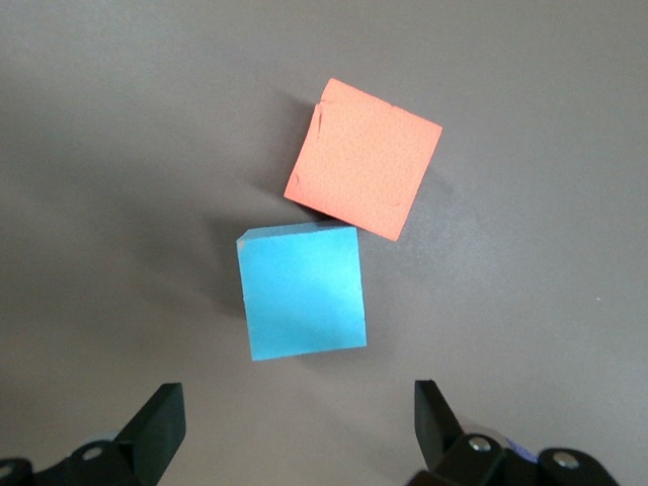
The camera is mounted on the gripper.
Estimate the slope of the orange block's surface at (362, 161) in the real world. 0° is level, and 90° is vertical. 1°
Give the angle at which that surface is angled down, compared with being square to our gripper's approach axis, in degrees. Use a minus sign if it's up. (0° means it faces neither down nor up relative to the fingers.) 0
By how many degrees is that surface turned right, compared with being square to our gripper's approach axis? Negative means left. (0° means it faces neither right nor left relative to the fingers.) 3
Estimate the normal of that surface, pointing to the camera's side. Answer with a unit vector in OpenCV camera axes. [0.06, 0.11, -0.99]
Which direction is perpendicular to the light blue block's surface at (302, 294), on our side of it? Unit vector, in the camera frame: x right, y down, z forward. [0.06, 0.11, -0.99]
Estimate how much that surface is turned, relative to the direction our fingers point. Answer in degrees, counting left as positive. -3
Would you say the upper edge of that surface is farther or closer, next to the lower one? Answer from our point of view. closer
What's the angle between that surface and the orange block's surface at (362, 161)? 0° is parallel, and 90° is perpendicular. 0°
